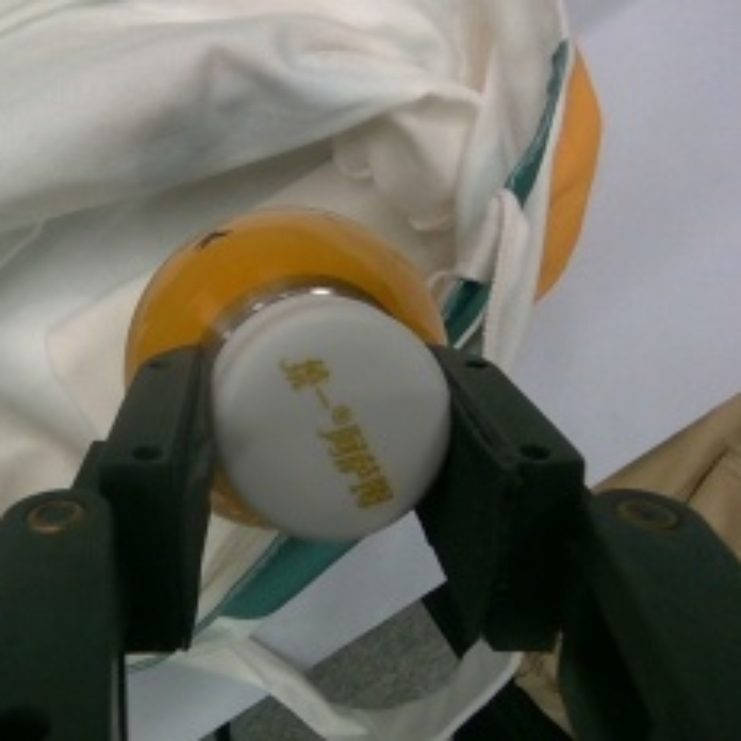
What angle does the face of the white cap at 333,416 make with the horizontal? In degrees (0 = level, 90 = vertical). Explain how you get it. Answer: Normal (right, down, forward): [0.18, 0.11, -0.98]
Up: [0.21, 0.15, -0.96]
Result: 3°
